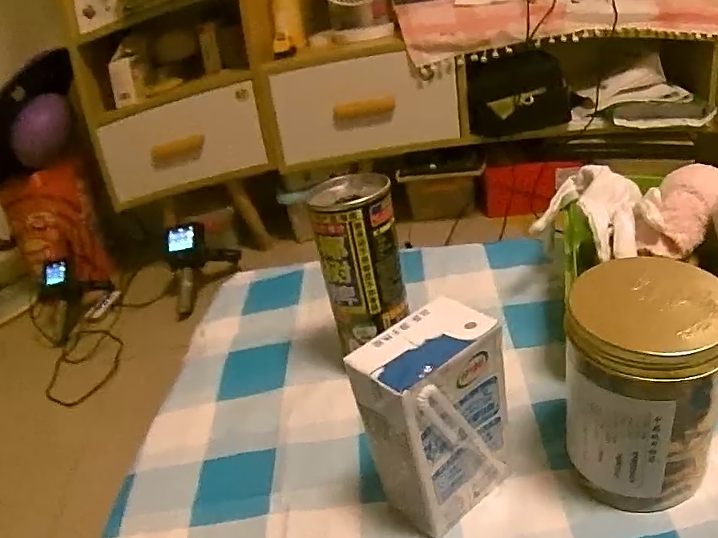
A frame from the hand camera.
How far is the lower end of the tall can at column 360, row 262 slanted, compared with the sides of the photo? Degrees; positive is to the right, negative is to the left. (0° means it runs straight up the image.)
9
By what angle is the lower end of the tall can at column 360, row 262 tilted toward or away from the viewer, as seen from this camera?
24° away.
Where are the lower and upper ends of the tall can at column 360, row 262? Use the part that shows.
column 374, row 349 and column 347, row 175
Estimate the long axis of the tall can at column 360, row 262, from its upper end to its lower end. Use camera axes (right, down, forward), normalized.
(0.16, 0.90, 0.41)
